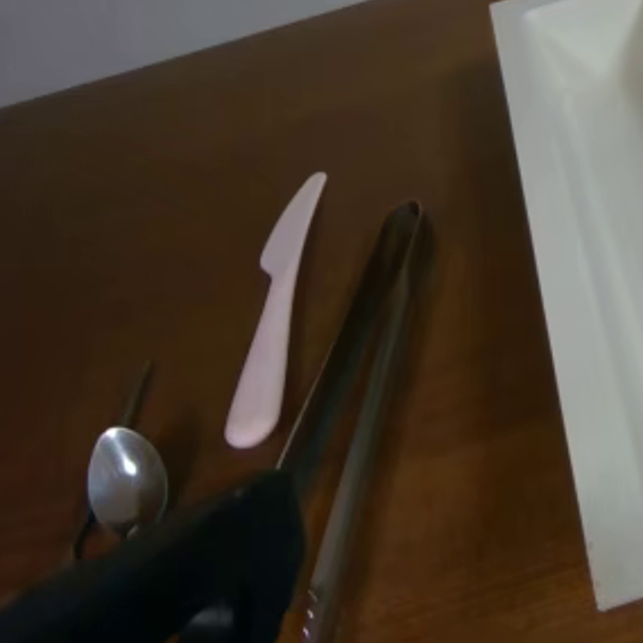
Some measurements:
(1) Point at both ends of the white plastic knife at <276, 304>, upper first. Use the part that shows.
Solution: <303, 169> and <249, 448>
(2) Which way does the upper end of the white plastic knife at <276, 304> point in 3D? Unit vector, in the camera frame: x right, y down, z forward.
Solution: x=0.08, y=-0.73, z=0.68
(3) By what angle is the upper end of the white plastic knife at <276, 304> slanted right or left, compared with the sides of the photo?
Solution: 11° right
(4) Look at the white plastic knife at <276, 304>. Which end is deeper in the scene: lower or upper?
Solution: The upper end
